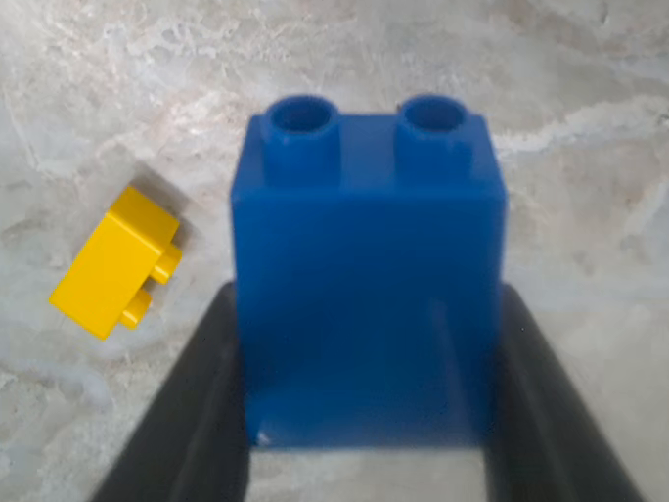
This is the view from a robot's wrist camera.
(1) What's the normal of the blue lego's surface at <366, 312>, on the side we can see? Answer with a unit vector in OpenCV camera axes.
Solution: [-0.03, 0.64, -0.77]
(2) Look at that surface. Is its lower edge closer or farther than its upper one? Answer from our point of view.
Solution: Farther.
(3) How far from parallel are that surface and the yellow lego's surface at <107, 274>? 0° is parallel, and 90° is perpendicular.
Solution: 11°.
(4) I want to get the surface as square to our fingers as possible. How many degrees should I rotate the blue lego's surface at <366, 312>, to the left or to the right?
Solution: 0°.
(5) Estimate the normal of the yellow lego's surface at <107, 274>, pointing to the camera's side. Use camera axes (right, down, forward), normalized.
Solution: [-0.06, 0.49, -0.87]
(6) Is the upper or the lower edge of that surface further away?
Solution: The lower edge.
